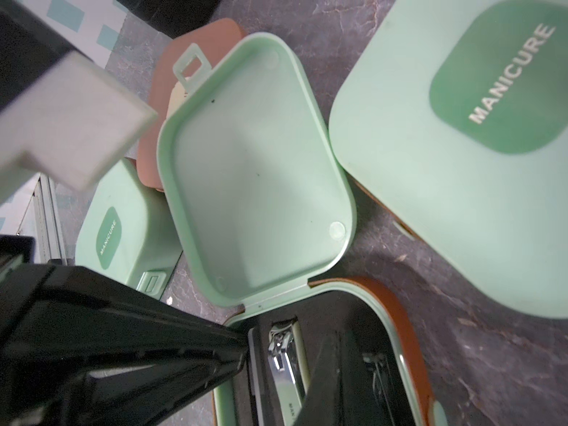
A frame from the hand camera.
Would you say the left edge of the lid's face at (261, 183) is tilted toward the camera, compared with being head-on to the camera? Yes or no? no
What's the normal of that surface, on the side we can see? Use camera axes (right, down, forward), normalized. [-0.61, 0.06, -0.79]
